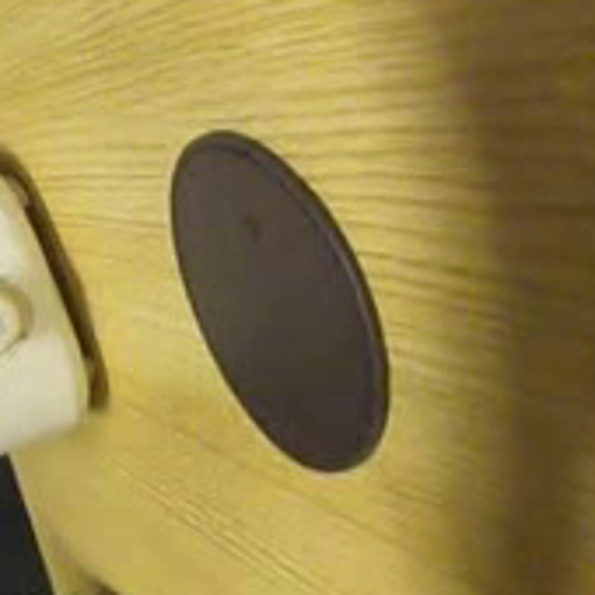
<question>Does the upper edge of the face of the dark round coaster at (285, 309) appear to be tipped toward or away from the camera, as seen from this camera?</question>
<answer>toward the camera</answer>
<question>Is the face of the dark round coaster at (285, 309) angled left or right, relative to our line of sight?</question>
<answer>left</answer>
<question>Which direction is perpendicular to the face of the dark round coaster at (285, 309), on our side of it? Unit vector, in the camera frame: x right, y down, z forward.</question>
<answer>x=-0.79, y=0.37, z=-0.49</answer>
